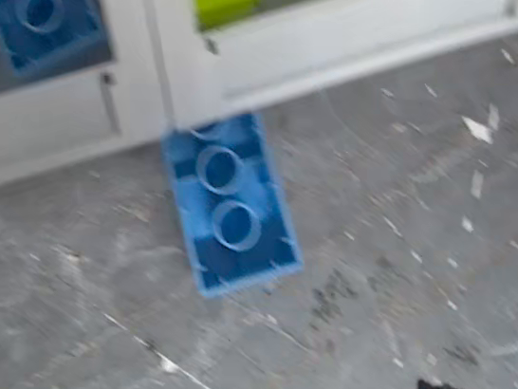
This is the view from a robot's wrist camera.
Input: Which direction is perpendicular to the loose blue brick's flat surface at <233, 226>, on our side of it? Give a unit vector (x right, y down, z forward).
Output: x=0.10, y=-0.02, z=-1.00
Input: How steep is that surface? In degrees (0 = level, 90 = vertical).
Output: 5°
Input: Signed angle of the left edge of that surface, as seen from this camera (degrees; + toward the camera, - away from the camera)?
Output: 3
